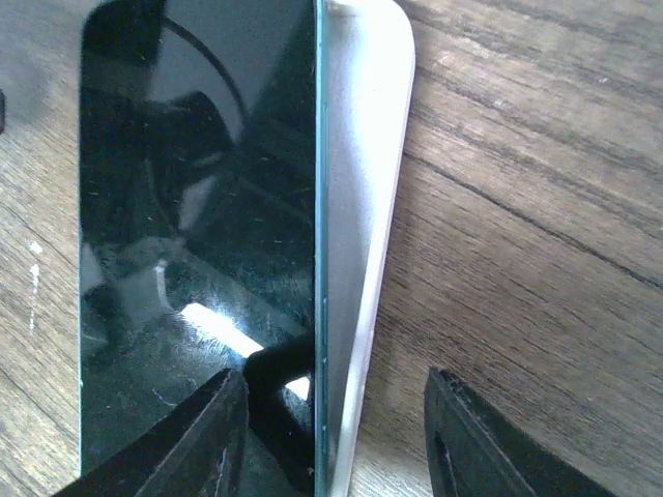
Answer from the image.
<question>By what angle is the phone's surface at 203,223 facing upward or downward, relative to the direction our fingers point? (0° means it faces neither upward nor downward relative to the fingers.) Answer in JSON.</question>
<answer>{"direction": "up", "degrees": 24}</answer>
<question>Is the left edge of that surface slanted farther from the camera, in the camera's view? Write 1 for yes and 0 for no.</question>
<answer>1</answer>
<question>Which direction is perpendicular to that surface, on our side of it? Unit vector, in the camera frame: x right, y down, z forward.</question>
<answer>[-0.24, 0.02, -0.97]</answer>
